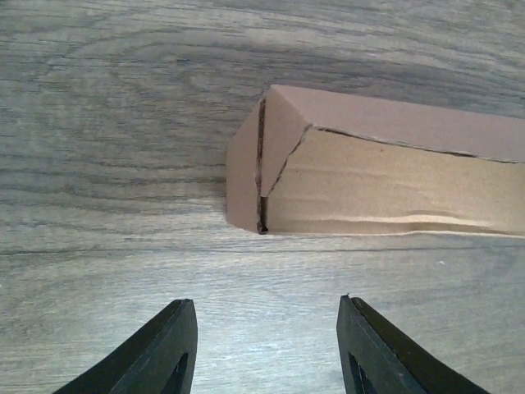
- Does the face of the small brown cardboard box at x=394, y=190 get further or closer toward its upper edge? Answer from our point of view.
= Closer.
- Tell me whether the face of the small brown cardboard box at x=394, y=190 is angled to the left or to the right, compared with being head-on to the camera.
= Right.
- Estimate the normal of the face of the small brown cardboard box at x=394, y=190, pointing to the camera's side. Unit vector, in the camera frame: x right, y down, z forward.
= x=0.21, y=0.24, z=-0.95
